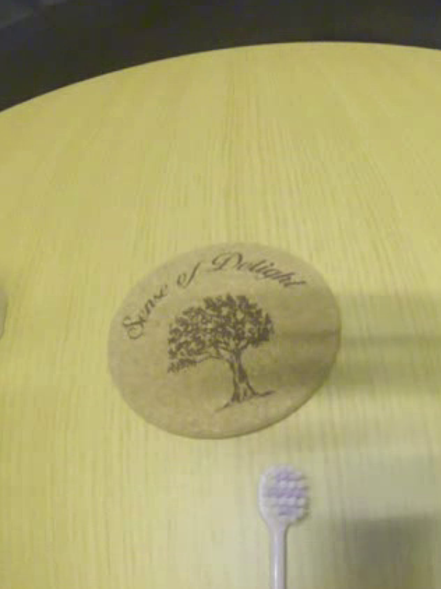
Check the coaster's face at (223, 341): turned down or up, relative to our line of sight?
Up
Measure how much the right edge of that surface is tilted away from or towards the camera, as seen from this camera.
14 deg towards
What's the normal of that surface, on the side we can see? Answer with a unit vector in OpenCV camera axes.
[-0.22, -0.53, -0.82]
